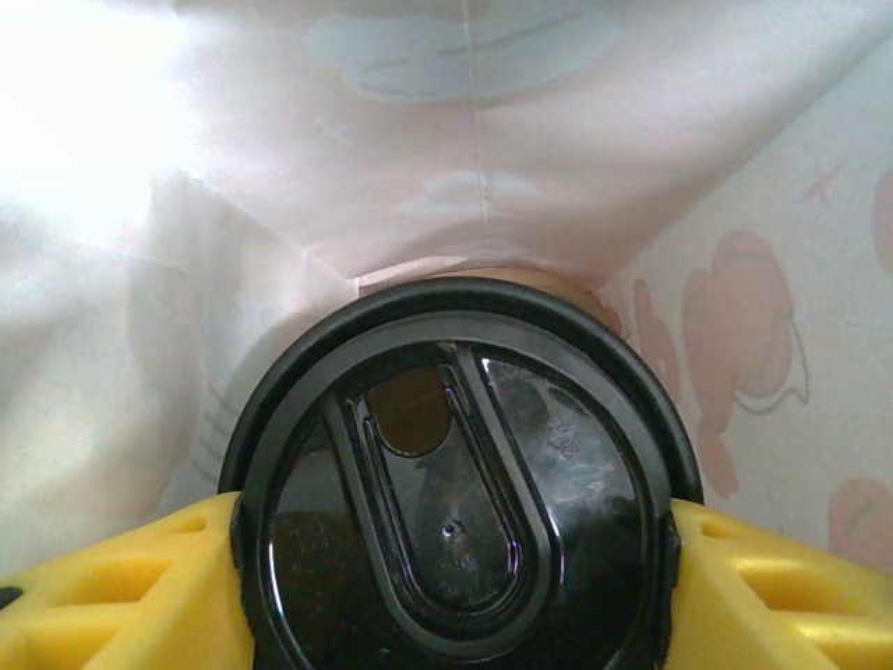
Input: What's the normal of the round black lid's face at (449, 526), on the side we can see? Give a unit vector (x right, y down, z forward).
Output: (-0.01, -0.17, -0.98)
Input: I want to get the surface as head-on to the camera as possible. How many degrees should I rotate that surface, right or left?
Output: 0°
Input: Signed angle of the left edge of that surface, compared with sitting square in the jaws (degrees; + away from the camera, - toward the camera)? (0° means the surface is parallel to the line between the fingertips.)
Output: 0
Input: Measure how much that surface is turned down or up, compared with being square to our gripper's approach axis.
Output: up by 37°
